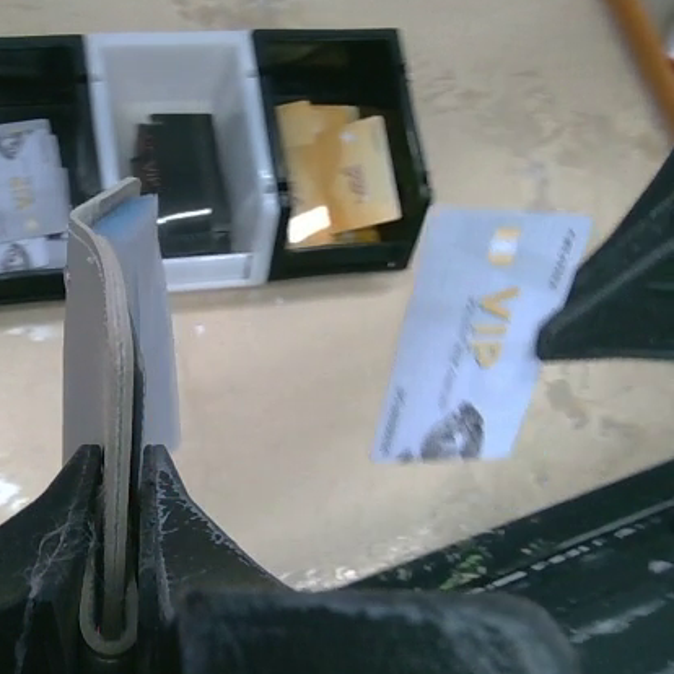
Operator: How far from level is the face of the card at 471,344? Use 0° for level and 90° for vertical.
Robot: 30 degrees.
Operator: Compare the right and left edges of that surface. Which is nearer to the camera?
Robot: Left.
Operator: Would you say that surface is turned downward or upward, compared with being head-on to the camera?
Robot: Down.
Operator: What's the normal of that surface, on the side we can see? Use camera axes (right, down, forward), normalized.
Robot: (0.42, 0.35, -0.84)
